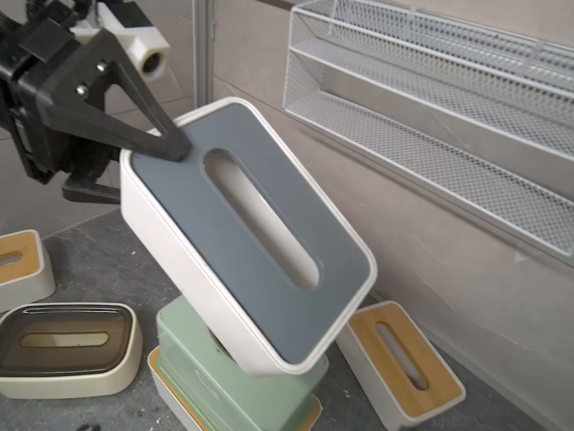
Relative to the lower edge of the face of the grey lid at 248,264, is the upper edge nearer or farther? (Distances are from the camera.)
farther
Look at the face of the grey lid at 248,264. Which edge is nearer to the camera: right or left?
the left edge
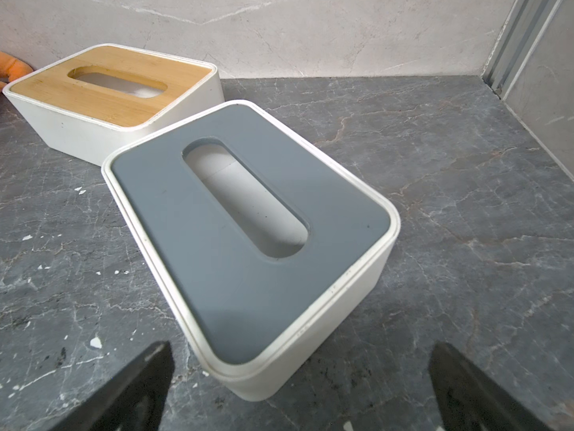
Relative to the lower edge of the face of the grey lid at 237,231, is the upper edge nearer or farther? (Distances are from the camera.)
farther
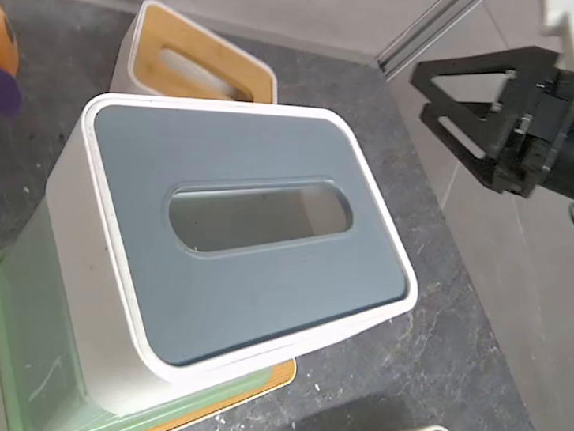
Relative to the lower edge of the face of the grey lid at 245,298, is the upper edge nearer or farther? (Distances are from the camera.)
farther
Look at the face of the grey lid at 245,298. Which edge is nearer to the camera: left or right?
the left edge
